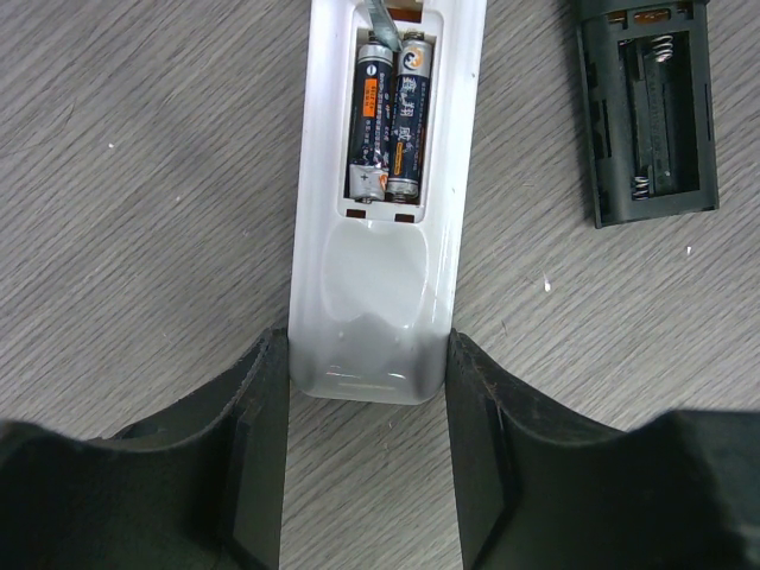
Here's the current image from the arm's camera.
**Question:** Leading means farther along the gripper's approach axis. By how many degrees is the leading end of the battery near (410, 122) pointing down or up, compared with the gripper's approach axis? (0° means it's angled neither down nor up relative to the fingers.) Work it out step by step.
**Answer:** Ends: upper (418, 32); lower (402, 202)
Axis, lower to upper (right, down, forward): [0.09, -0.99, -0.10]
Fingers: [-0.01, -0.77, 0.64]
Result: 46° up.

